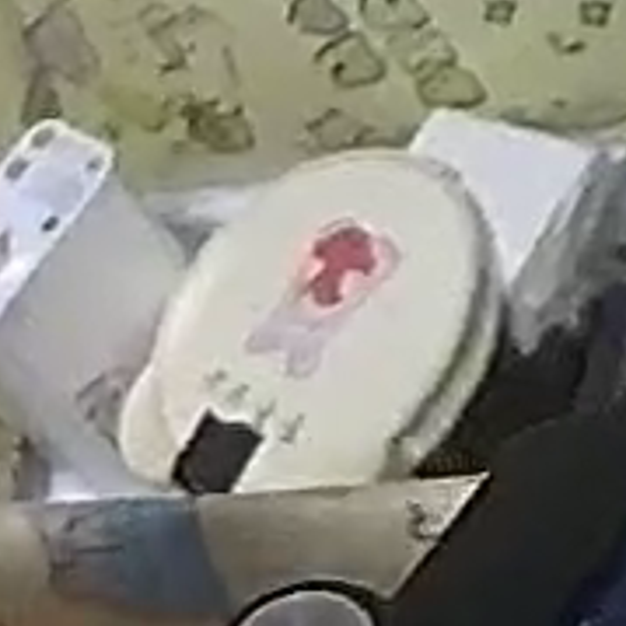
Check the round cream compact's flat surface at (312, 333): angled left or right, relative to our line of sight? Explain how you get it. Normal (right, down, forward): (-0.53, -0.57, -0.63)
Result: left
